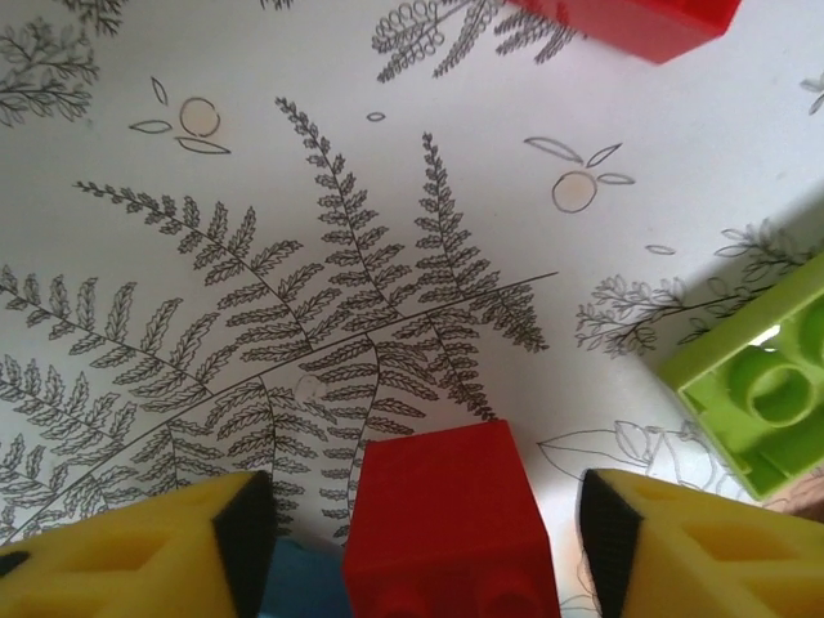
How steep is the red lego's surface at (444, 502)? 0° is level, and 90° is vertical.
90 deg.
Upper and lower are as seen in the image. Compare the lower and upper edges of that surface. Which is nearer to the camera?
Lower.
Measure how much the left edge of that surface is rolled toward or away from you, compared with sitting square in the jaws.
Away by 8 deg.
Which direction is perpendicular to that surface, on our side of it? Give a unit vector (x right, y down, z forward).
(-0.16, -0.96, -0.24)
